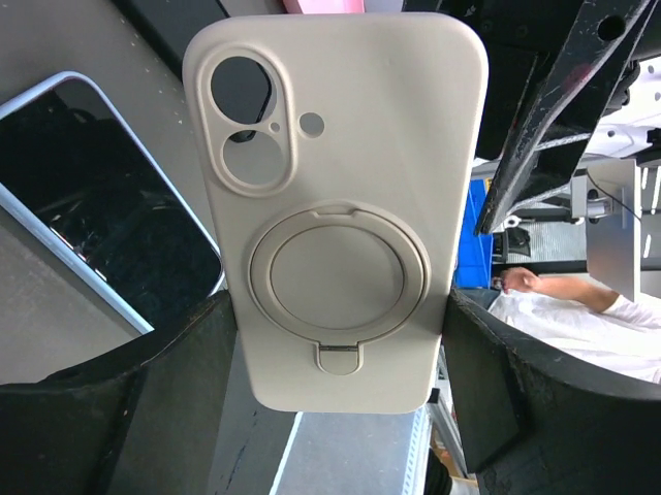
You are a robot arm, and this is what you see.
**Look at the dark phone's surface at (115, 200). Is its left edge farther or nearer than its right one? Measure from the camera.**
Nearer.

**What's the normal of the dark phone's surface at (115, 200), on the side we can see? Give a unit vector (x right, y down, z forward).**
x=0.89, y=-0.05, z=-0.46

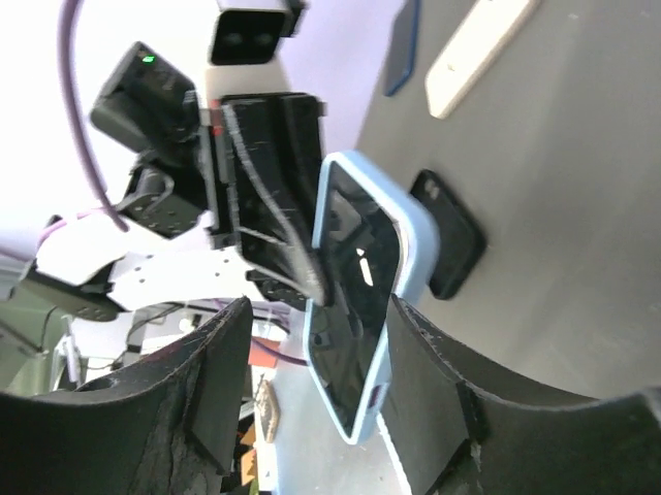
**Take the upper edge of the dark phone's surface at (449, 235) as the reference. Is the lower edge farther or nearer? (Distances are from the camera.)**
Nearer.

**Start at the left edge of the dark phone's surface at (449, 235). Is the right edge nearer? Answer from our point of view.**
Yep.

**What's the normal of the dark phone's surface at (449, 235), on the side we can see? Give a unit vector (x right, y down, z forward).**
x=-0.95, y=-0.17, z=-0.25

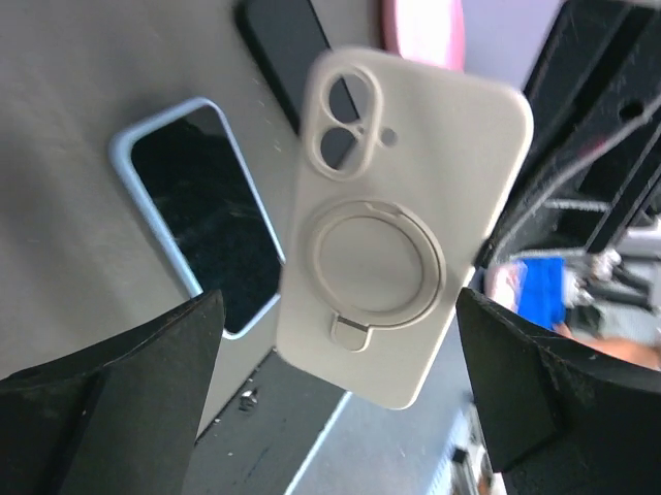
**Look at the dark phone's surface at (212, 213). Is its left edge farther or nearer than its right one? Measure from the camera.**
Nearer.

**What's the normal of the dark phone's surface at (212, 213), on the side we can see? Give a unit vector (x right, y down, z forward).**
x=0.80, y=0.09, z=-0.59

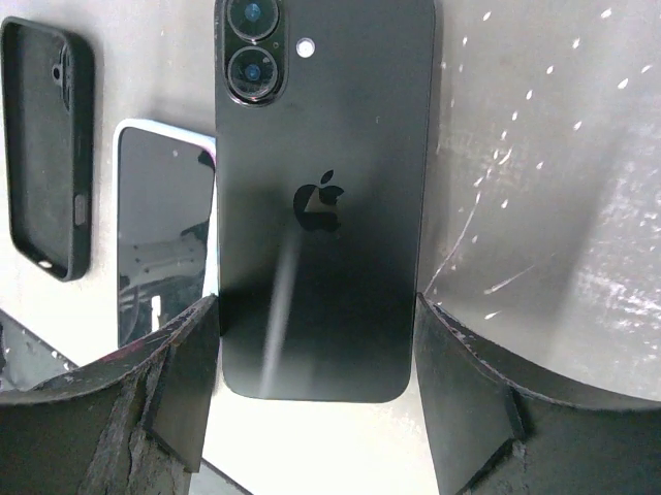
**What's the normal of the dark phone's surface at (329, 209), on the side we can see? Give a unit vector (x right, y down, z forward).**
x=-0.04, y=0.21, z=-0.98

